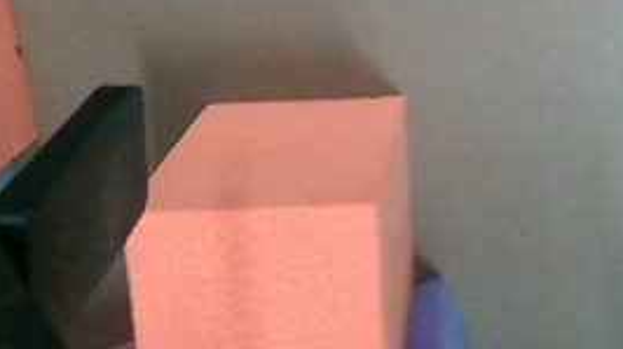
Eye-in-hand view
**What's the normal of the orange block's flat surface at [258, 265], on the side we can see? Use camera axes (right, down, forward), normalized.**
x=-0.14, y=0.43, z=-0.89

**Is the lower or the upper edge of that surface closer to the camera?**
Upper.

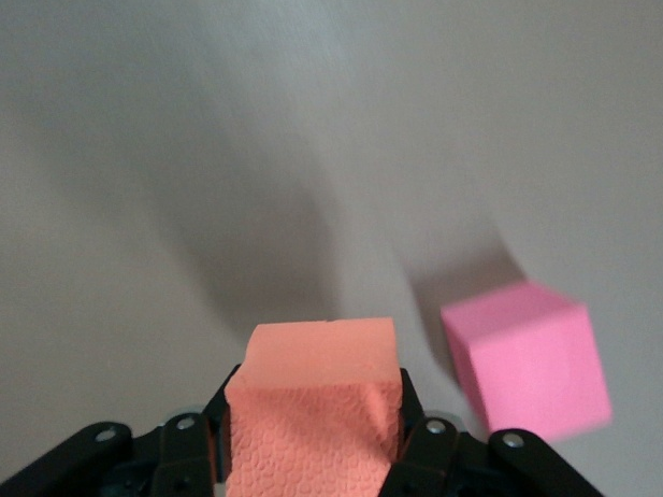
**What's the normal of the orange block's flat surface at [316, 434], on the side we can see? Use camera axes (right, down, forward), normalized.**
x=-0.06, y=-0.04, z=-1.00

